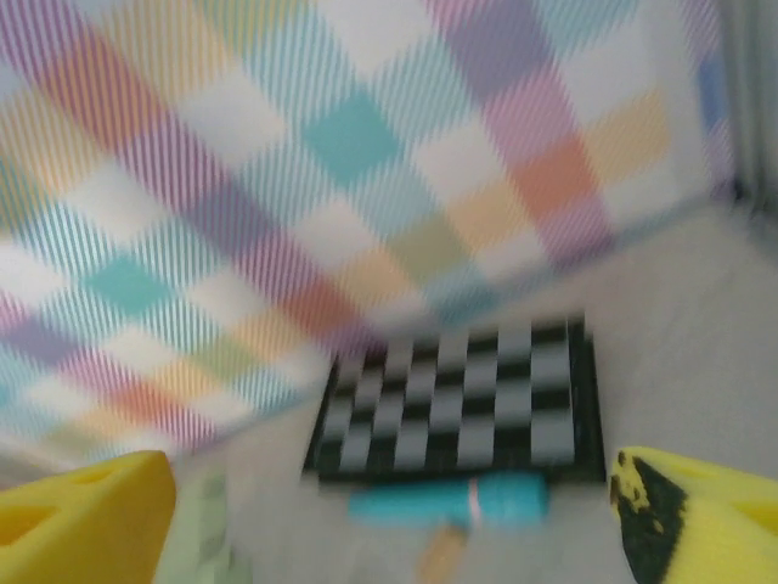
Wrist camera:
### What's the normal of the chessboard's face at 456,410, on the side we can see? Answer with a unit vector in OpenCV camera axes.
[-0.50, -0.61, -0.61]

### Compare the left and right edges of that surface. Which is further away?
Left

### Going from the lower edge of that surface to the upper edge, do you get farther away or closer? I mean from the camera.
Farther away

